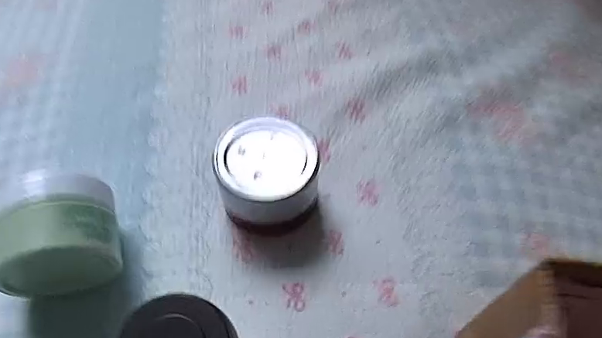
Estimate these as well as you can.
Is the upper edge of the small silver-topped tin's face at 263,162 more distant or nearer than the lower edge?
More distant
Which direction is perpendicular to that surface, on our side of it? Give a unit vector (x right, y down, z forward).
x=0.02, y=-0.55, z=-0.84
